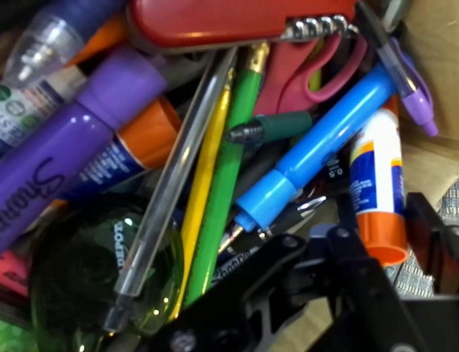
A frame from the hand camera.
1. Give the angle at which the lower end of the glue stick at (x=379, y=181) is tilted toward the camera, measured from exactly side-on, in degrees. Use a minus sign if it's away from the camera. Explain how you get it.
Ends: lower (x=383, y=266); upper (x=375, y=97)
Axis, upper to lower (right, down, forward): [-0.17, 0.85, -0.50]
Result: 33
